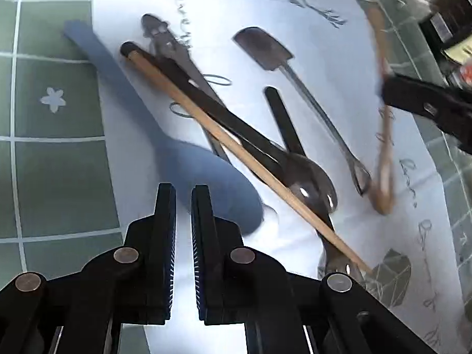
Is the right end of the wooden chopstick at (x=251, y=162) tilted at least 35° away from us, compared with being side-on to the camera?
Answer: no
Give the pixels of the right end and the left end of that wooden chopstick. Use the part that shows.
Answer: (x=370, y=272) and (x=129, y=52)
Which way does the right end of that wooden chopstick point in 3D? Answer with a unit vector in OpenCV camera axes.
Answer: (0.73, 0.66, 0.18)
